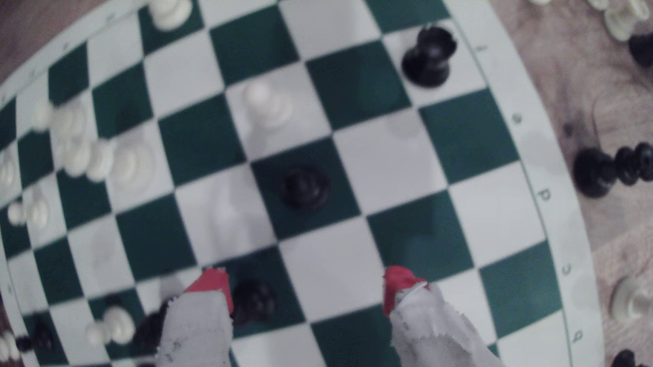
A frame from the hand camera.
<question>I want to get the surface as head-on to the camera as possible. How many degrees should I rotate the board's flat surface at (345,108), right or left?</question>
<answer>turn it right by 1°</answer>
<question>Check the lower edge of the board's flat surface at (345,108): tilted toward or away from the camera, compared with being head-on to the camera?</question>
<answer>toward</answer>
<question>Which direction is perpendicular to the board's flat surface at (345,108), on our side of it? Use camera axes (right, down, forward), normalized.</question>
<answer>[-0.06, -0.10, -0.99]</answer>
